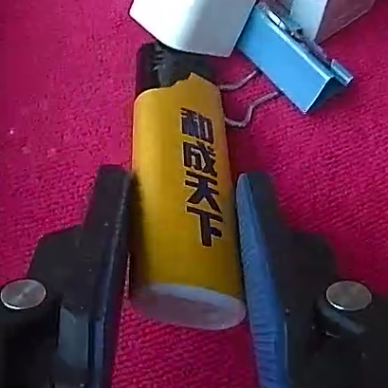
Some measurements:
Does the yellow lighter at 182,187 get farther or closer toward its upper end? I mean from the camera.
farther
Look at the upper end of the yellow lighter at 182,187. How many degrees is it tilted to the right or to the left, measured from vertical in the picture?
5° to the left
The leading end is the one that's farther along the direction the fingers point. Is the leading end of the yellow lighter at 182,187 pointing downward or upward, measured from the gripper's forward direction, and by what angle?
24° upward
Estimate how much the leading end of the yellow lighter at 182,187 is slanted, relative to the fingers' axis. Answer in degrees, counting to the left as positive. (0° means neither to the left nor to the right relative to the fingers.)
3
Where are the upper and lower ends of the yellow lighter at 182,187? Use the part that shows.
171,41 and 194,332
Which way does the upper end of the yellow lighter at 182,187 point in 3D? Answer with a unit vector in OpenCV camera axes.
x=-0.08, y=-0.81, z=0.58
